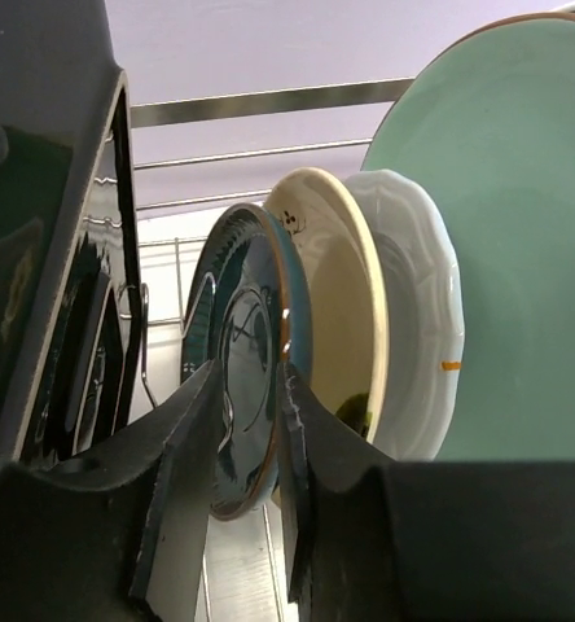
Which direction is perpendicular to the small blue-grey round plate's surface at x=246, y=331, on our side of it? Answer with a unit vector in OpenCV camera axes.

[-0.88, -0.11, -0.46]

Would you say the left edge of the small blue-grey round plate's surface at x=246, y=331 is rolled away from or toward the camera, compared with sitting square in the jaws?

away

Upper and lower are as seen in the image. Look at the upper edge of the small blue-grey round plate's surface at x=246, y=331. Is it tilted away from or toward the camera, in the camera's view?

away

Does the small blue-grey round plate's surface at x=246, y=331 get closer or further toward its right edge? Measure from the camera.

closer

